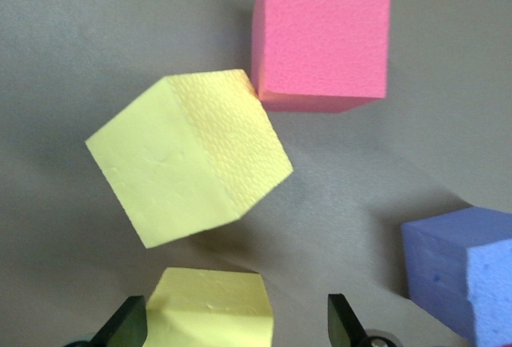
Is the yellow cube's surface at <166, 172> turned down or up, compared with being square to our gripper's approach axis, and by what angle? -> 15 degrees down
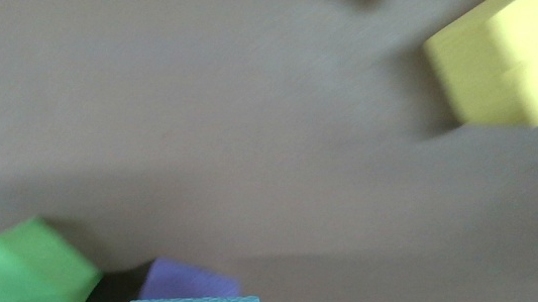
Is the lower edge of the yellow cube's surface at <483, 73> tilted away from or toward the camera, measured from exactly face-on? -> away
